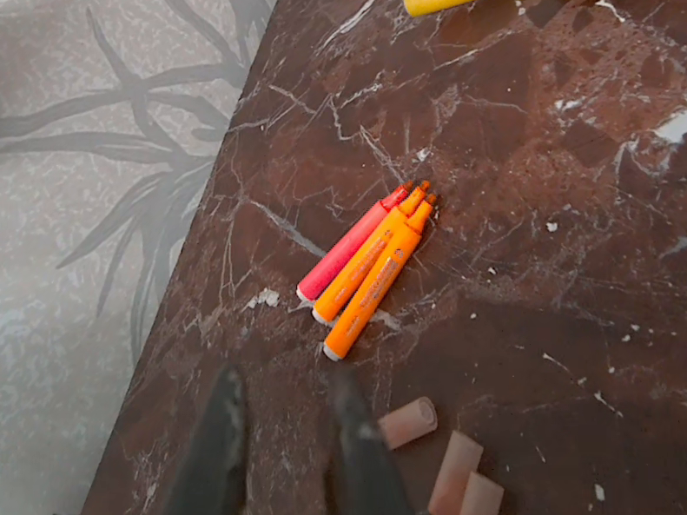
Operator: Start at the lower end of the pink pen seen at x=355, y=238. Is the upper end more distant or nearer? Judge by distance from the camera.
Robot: nearer
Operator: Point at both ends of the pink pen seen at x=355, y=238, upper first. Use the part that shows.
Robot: x=408, y=180 and x=300, y=298
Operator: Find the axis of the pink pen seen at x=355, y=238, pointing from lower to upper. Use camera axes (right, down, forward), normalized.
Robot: x=0.65, y=-0.64, z=-0.42
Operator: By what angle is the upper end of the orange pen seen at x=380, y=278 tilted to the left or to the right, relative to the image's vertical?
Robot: 33 degrees right
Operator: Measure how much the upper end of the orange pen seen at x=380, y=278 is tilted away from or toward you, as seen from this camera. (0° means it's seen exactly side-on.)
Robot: 12 degrees toward
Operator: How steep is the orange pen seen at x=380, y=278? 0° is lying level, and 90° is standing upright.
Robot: 0 degrees
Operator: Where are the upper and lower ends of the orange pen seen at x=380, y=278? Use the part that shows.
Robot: x=429, y=203 and x=329, y=358
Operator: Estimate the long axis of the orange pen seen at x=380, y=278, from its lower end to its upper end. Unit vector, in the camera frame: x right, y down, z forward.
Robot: x=0.57, y=-0.79, z=-0.21
